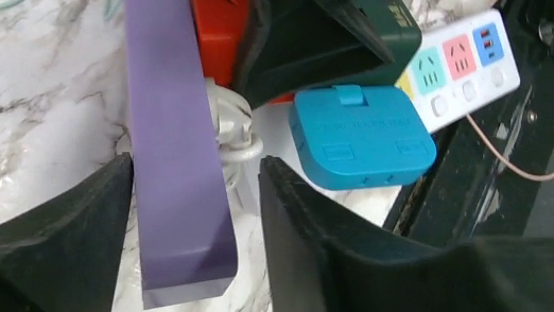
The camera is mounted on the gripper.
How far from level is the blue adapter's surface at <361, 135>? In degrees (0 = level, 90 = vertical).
31 degrees
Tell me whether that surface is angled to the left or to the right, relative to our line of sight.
To the right
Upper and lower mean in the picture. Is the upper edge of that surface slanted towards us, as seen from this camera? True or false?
False
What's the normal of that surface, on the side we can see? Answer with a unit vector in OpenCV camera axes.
[0.18, -0.44, -0.88]
